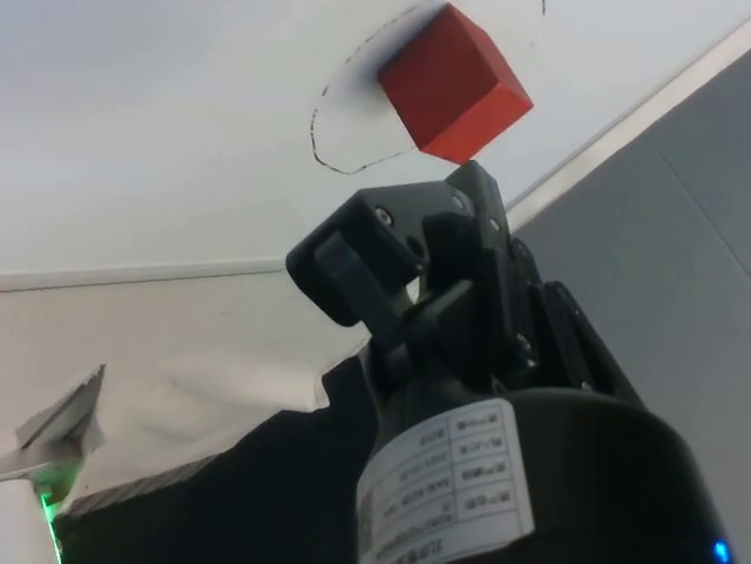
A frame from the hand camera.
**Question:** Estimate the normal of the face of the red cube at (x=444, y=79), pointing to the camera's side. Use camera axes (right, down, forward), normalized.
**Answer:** [-0.62, 0.09, -0.78]

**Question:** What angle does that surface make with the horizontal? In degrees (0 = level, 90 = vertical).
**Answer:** 89°

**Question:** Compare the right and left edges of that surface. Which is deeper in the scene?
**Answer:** Left

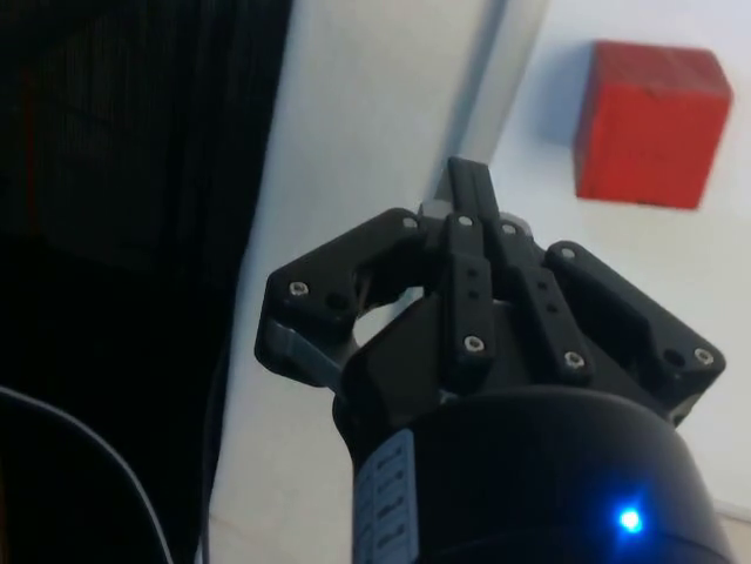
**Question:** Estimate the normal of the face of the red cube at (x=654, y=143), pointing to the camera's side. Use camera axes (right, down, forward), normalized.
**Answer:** [-0.23, 0.61, -0.76]

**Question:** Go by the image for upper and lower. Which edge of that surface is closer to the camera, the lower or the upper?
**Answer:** Upper

